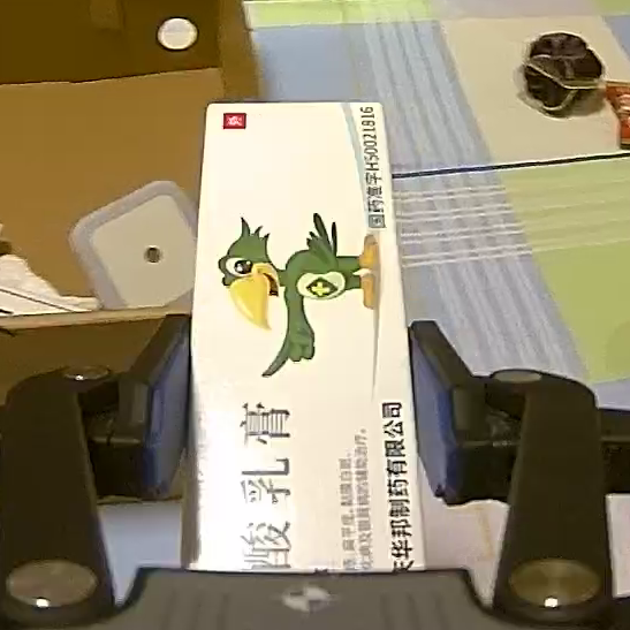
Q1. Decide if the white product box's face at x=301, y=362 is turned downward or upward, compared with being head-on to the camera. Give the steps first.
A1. Normal (right, down, forward): [0.04, -0.47, -0.88]
Result: up

